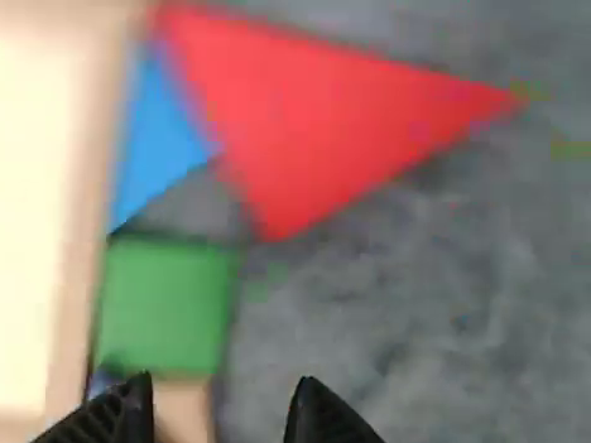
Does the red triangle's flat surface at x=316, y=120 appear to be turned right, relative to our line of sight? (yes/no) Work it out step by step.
Normal (right, down, forward): (0.19, 0.20, -0.96)
Result: Yes
